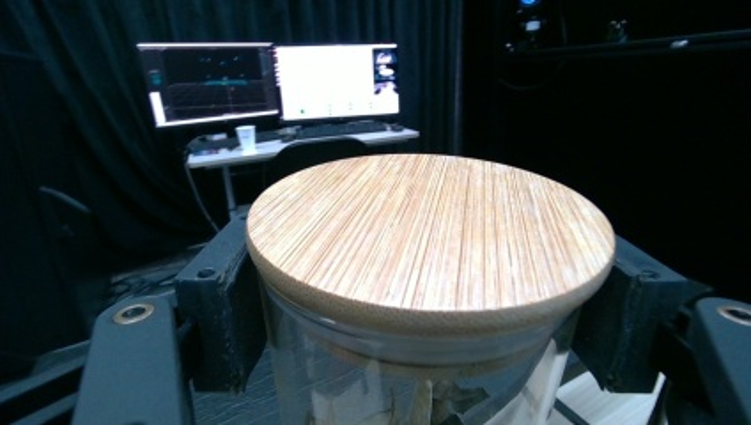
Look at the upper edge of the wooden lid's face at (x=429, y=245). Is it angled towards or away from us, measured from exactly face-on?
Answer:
away
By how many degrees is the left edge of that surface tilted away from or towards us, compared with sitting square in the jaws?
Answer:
towards by 1°
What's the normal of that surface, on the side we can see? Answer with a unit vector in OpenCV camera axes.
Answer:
x=0.01, y=-0.90, z=-0.45
